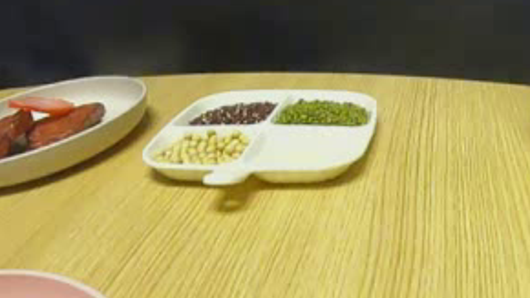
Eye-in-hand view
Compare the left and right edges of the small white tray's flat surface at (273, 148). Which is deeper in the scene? Left
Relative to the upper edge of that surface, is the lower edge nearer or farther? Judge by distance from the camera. Nearer
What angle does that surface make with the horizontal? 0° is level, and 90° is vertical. 0 degrees
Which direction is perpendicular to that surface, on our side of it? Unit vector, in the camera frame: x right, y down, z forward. (-0.08, -0.91, -0.40)
